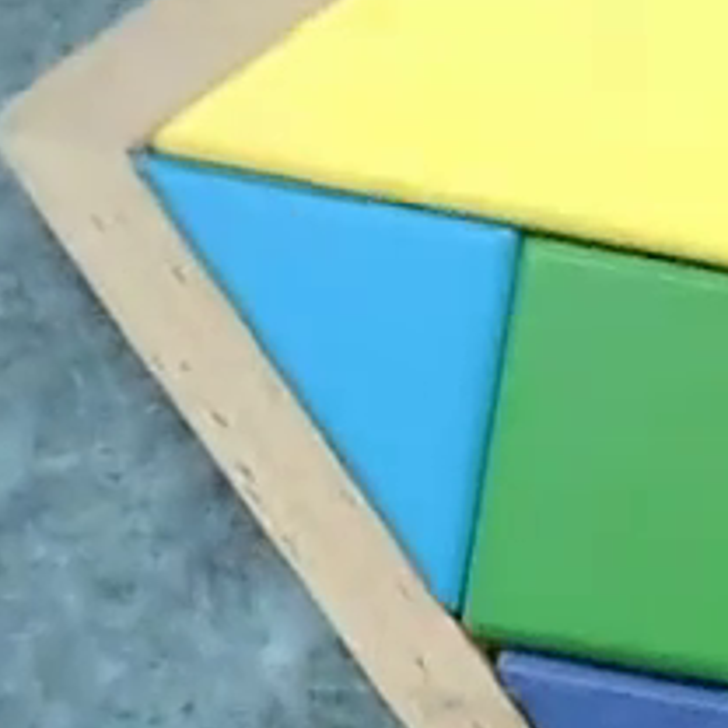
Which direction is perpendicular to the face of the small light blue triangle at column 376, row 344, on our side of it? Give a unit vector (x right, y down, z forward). x=-0.39, y=-0.13, z=-0.91
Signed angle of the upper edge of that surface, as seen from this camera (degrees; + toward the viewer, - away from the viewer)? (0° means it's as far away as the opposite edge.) -9
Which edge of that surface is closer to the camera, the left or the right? Right
